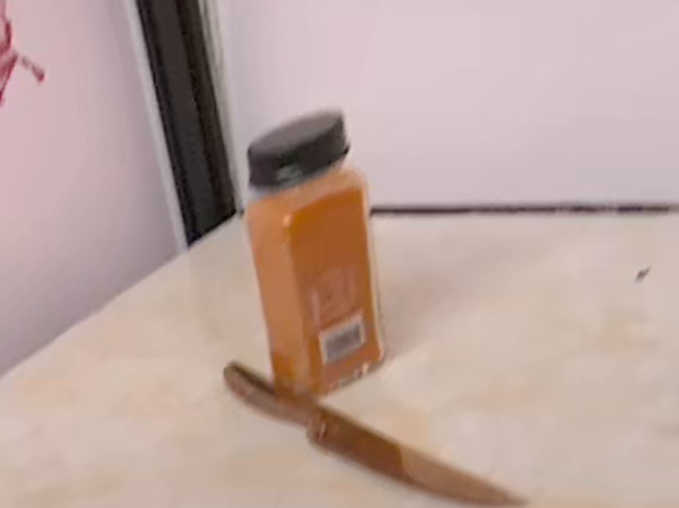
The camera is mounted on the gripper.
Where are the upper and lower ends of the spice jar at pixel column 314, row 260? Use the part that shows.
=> column 293, row 120 and column 334, row 390
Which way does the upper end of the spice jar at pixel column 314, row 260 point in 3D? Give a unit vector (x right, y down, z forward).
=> (-0.22, -0.94, -0.27)
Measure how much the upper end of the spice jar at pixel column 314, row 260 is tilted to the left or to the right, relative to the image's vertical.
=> 9° left
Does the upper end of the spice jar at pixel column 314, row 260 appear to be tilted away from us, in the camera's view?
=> no
